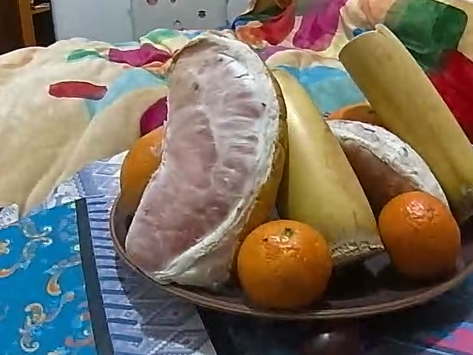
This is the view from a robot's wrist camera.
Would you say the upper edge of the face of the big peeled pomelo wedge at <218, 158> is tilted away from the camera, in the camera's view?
Yes.
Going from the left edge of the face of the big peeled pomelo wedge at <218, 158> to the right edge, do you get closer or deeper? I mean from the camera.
Closer.
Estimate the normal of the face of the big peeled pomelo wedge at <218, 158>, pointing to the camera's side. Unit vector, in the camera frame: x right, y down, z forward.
x=-0.28, y=-0.38, z=-0.88
